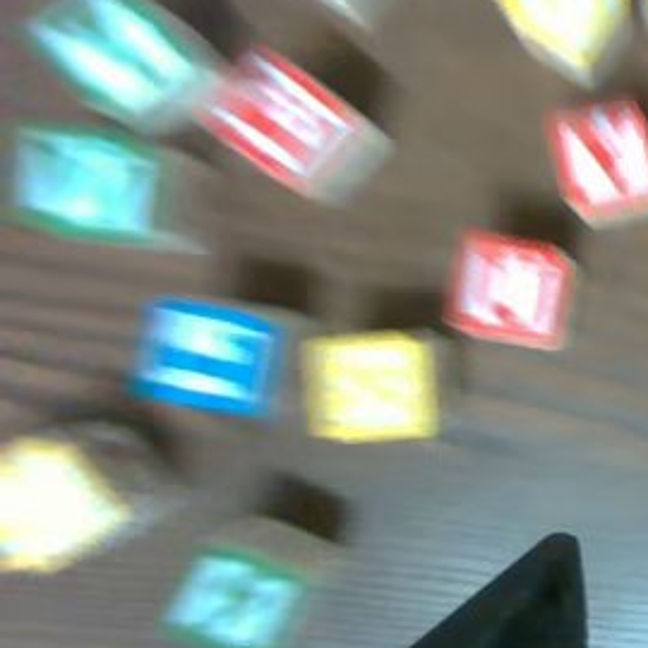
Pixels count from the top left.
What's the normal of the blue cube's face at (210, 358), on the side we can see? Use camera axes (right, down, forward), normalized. [-0.38, 0.02, -0.92]
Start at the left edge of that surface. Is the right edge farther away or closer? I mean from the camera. Closer
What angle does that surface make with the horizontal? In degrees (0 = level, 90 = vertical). 0 deg
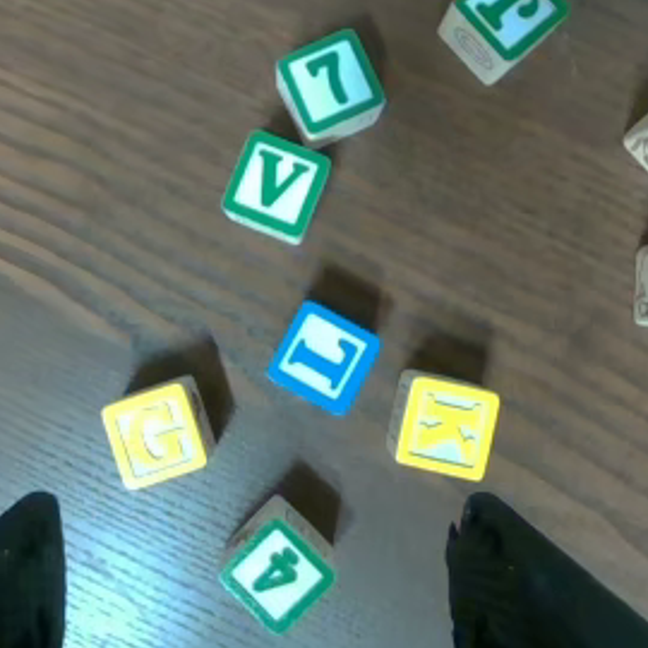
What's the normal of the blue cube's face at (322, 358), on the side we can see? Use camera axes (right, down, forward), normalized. [0.04, 0.01, -1.00]
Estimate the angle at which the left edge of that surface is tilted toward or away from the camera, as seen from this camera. Toward the camera by 2 deg
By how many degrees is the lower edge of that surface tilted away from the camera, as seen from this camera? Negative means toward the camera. 3
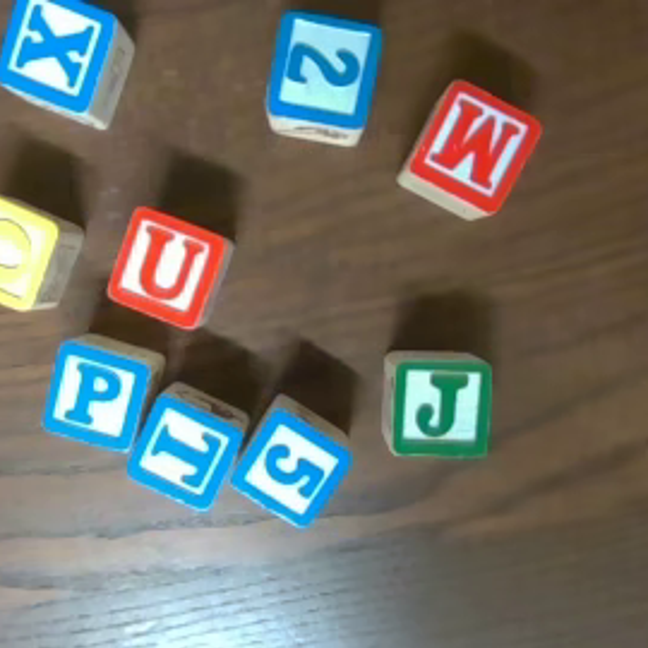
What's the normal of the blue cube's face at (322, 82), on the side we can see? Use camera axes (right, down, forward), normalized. [0.01, 0.07, -1.00]
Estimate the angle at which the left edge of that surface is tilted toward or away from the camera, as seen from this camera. 0 deg
